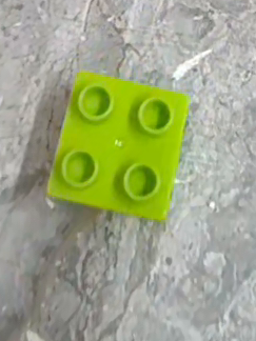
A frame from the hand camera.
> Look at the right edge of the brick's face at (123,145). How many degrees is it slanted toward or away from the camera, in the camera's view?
10 deg toward the camera
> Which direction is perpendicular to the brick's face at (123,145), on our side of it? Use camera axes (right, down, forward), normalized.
[-0.16, 0.01, -0.99]
